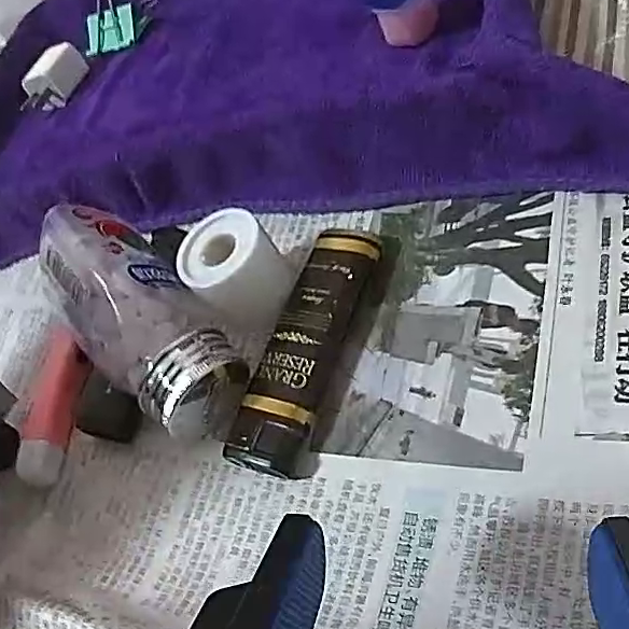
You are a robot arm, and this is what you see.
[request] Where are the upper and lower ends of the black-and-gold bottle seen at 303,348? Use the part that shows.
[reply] 356,227 and 253,470
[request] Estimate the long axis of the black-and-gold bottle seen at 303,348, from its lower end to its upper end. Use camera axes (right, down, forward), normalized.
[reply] (0.37, -0.85, 0.39)
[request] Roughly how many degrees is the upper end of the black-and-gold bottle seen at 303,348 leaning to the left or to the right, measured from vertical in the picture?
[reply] right by 23°
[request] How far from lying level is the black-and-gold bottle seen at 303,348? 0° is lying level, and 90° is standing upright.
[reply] 1°
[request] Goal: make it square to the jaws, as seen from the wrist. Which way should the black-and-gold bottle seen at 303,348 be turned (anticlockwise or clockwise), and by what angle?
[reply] turn it anticlockwise by 21°
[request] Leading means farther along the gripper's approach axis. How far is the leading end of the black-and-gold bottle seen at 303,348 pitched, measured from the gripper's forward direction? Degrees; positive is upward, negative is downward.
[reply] 51
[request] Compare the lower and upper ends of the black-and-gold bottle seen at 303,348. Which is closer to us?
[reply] lower
